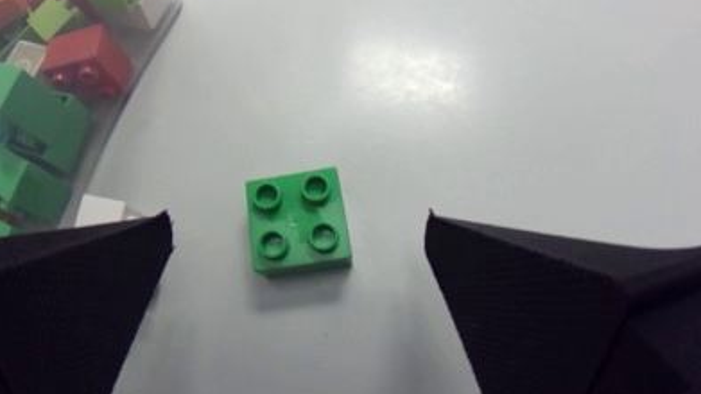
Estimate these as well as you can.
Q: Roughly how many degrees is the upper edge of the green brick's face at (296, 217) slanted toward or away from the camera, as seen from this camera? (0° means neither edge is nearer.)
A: away from the camera by 14°
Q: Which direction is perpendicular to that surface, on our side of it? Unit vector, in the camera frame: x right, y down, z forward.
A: x=0.01, y=-0.29, z=-0.96
